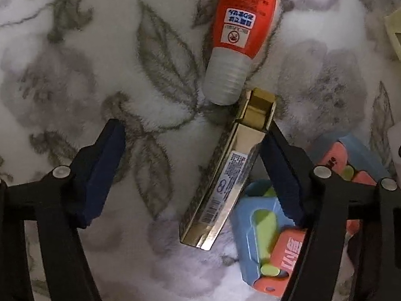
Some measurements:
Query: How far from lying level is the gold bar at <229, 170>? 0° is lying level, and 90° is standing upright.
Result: 0°
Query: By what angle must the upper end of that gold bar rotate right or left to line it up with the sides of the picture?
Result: turn it left by 26°
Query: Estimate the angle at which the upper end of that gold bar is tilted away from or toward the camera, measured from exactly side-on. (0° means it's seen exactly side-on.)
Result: toward the camera by 13°
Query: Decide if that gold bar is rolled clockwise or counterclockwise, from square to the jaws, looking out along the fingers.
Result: clockwise
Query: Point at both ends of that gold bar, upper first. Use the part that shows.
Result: <264, 90> and <188, 245>
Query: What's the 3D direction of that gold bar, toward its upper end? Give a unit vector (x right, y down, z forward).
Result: x=0.41, y=-0.90, z=-0.17
